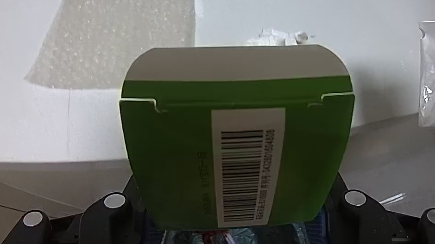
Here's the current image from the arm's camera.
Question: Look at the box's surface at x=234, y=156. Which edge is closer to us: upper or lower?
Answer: upper

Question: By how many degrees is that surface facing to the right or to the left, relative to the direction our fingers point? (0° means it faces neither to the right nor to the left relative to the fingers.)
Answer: 2° right

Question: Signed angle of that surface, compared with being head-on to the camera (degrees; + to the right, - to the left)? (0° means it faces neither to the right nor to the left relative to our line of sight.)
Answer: 4

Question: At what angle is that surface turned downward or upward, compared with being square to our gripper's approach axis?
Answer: 12° down

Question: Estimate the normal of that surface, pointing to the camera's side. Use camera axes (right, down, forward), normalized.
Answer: (0.00, 0.58, -0.81)

